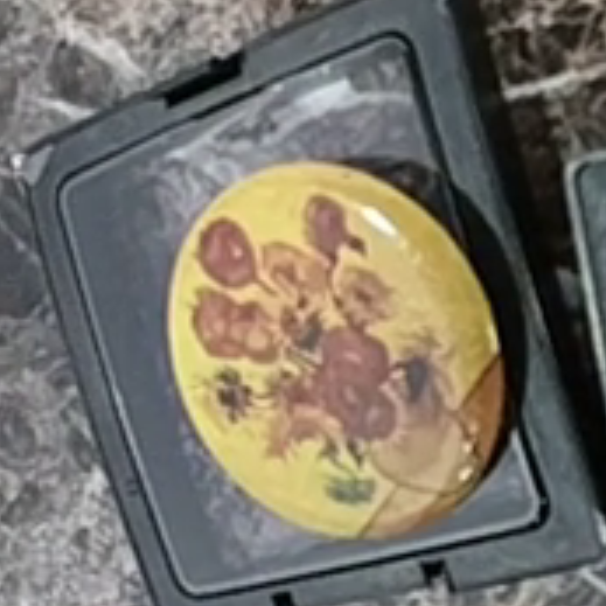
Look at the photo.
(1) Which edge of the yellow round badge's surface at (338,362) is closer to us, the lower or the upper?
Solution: Upper
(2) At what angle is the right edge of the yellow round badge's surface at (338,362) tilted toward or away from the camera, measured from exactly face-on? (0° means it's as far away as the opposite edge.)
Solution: 30 degrees toward
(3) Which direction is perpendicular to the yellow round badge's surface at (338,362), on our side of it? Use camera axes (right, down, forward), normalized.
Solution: x=-0.50, y=0.25, z=-0.83
